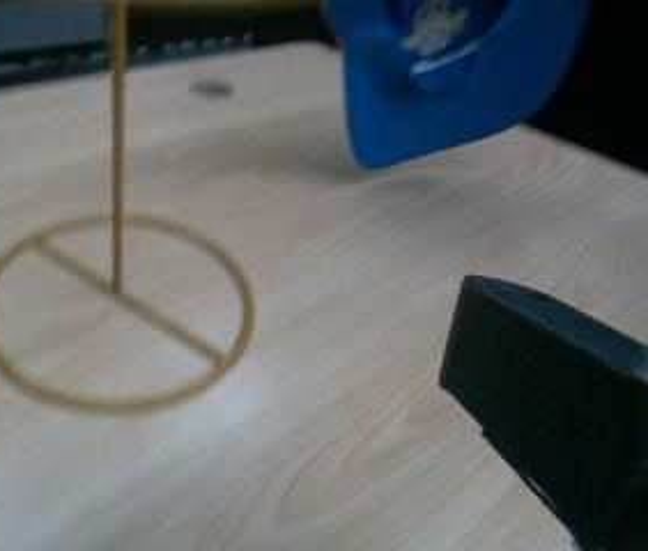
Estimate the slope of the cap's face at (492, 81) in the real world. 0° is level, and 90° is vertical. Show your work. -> Normal (right, down, forward): x=0.05, y=0.69, z=-0.72
Up: x=0.26, y=-0.75, z=-0.60
Result: 86 deg
